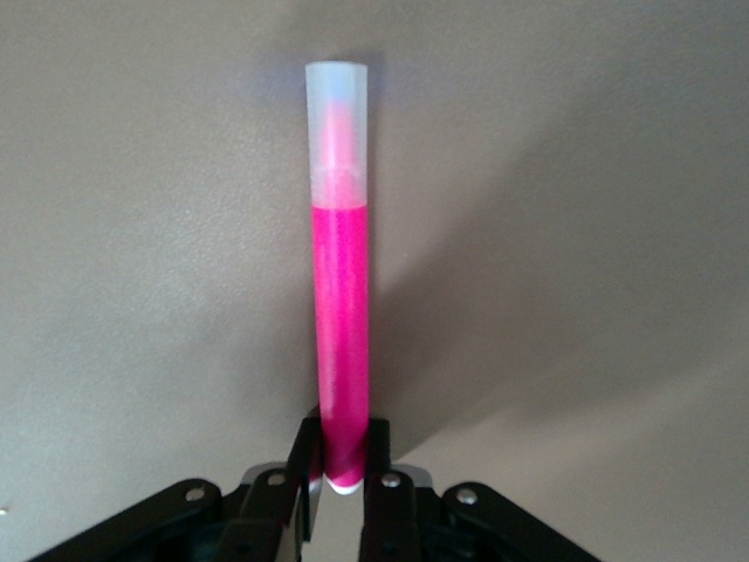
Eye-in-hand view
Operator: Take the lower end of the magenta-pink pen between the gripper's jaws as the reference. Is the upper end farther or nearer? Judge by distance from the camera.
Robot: nearer
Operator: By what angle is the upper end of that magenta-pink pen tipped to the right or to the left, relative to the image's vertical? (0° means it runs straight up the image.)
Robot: left by 2°
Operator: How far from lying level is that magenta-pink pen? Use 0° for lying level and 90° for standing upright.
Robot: 1°
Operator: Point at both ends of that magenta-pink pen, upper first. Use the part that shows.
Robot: <334, 62> and <346, 493>
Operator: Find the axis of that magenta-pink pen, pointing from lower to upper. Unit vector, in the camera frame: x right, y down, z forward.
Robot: [0.00, -0.95, -0.32]
